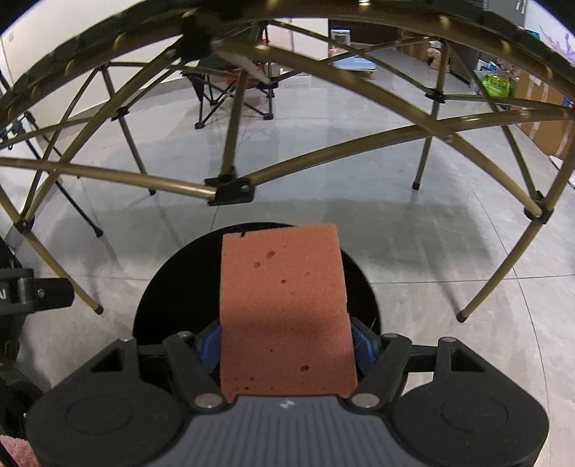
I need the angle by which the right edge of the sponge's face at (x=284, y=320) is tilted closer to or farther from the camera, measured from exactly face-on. closer by 5°
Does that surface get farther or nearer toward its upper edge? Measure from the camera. farther
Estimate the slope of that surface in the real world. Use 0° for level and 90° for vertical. 14°
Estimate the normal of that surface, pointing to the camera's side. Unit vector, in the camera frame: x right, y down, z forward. x=-0.08, y=-0.47, z=-0.88
